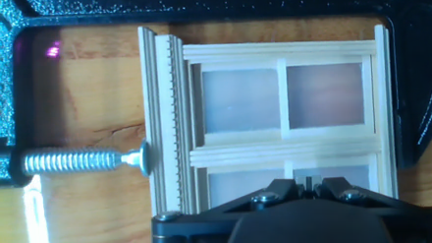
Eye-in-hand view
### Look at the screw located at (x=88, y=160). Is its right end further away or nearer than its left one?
Nearer.

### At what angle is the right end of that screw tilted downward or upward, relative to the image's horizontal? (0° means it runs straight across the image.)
Up by 2 degrees.

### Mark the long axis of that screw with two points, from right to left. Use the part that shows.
(x=149, y=158) and (x=21, y=162)

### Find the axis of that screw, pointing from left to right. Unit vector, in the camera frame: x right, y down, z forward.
[0.99, -0.01, -0.13]

